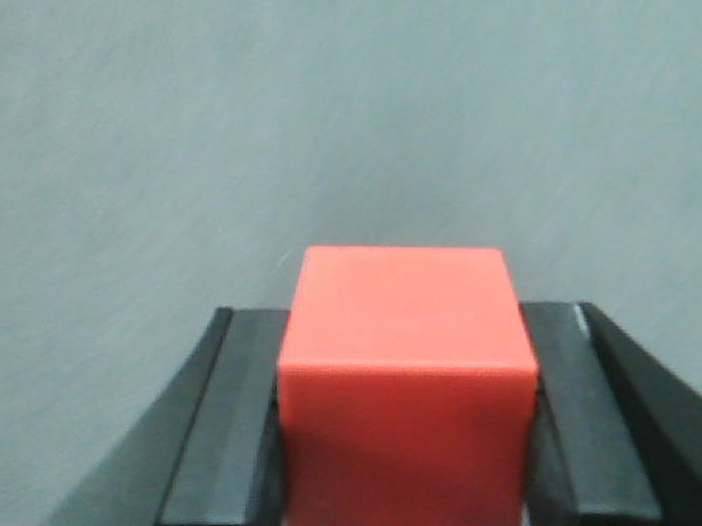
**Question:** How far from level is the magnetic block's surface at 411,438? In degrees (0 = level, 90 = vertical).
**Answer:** 54 deg

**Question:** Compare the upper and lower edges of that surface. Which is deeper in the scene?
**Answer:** lower

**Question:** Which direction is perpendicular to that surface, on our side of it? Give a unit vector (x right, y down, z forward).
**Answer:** (-0.06, 0.50, -0.86)

